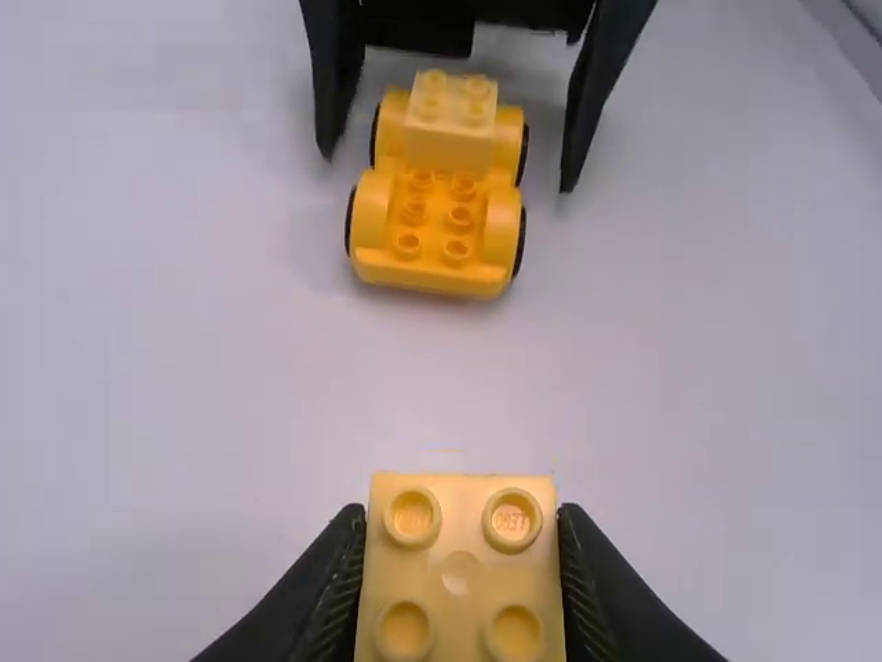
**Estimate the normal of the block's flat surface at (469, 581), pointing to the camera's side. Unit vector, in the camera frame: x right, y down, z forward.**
(-0.01, -0.49, -0.87)

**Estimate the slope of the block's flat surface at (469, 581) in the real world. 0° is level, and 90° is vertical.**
7°

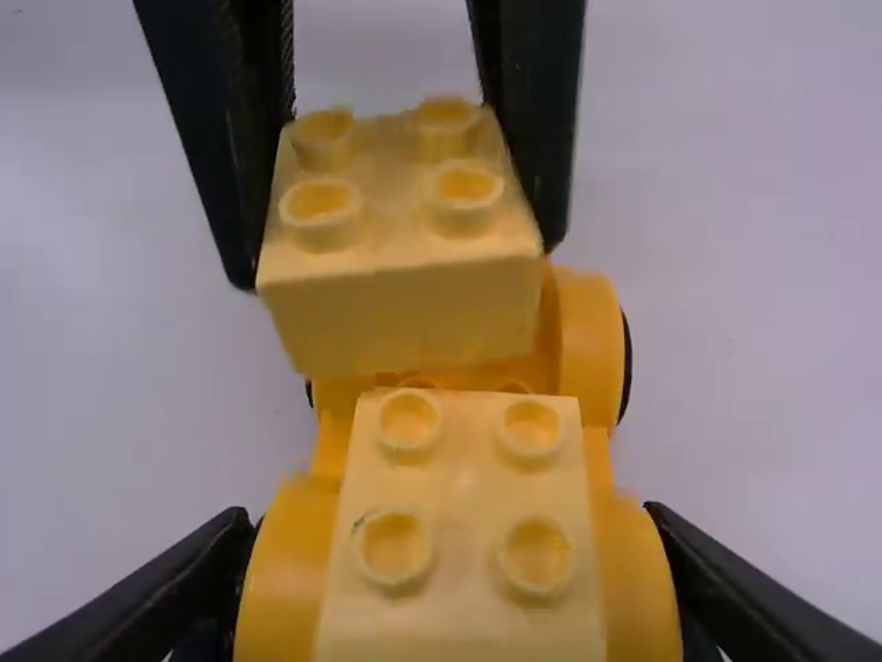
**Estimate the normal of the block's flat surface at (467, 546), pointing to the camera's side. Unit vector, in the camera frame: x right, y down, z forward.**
(-0.05, -0.62, -0.78)

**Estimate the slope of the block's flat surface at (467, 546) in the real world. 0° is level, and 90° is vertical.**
4°

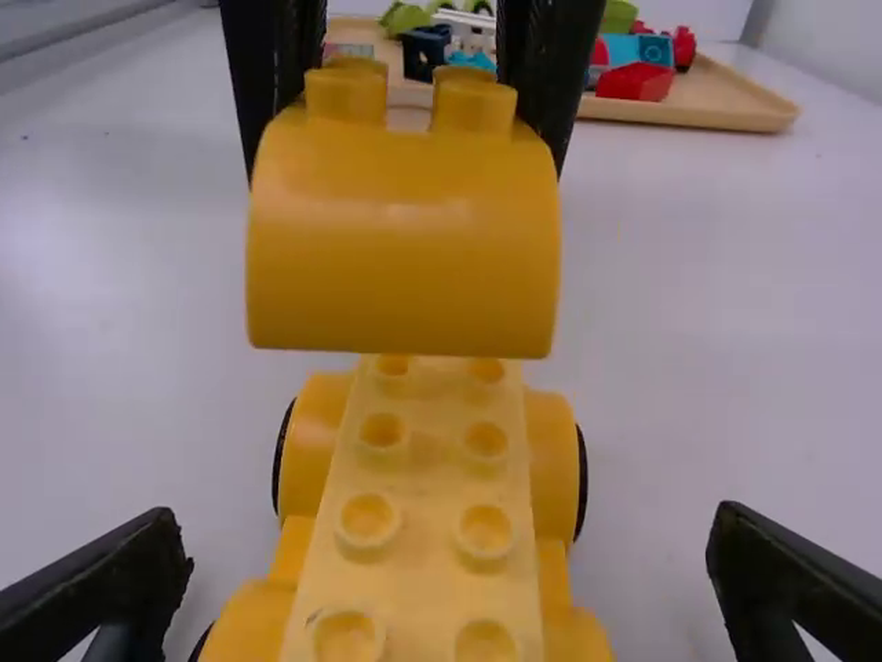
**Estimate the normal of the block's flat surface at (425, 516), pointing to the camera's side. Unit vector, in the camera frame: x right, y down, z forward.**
(0.05, -0.78, -0.62)

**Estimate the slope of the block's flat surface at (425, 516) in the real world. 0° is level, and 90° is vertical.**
1°

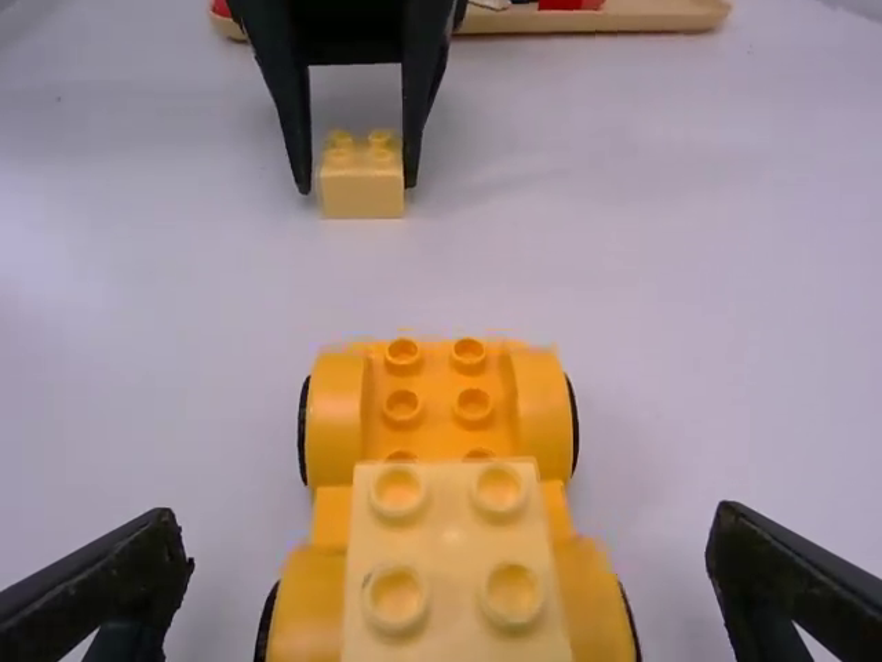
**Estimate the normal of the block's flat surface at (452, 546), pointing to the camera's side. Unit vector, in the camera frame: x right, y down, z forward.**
(0.02, -0.71, -0.71)

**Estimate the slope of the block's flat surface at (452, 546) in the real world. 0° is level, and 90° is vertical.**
0°

